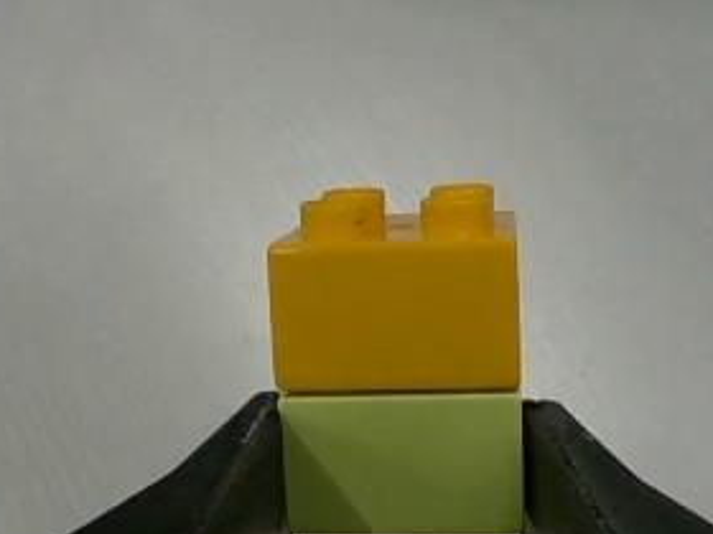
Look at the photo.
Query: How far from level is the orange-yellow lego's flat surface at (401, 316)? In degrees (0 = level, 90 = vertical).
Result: 39 degrees
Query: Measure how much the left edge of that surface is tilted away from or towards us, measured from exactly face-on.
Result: 5 degrees away
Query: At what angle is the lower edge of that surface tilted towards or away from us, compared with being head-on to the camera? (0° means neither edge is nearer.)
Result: 11 degrees away
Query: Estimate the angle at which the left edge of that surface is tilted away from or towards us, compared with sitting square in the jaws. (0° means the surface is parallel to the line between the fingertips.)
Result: 4 degrees away
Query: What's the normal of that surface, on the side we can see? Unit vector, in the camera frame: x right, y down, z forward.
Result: x=-0.14, y=0.14, z=-0.98
